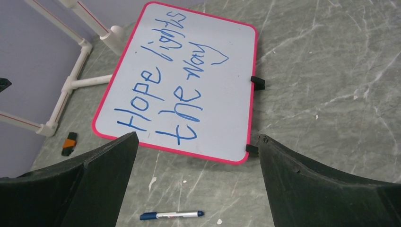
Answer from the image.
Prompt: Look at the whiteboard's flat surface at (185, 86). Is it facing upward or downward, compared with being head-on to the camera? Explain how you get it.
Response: Normal (right, down, forward): [0.13, -0.41, -0.90]
Result: up

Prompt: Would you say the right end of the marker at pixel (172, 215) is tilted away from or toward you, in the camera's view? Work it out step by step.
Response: Ends: right (204, 213); left (139, 216)
Axis, left to right (right, down, forward): [0.91, -0.21, -0.35]
Result: toward

